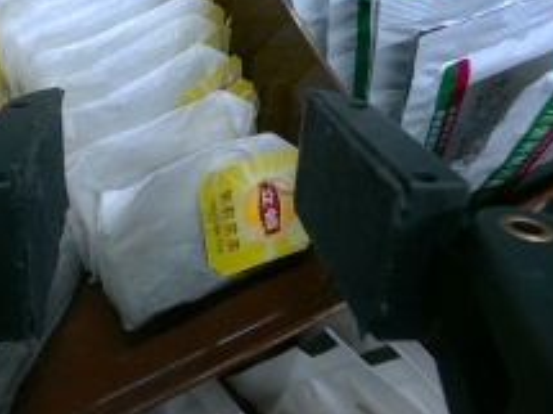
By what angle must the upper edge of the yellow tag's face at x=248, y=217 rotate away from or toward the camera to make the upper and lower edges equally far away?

Turn it away from the camera by 2 deg.

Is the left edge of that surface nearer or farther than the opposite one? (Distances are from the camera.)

Nearer.

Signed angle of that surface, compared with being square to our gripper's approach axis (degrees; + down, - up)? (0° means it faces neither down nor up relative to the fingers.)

-22

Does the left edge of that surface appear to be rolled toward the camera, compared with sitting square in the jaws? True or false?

True.

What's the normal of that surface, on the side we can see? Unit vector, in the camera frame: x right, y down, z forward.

x=0.47, y=0.01, z=-0.88

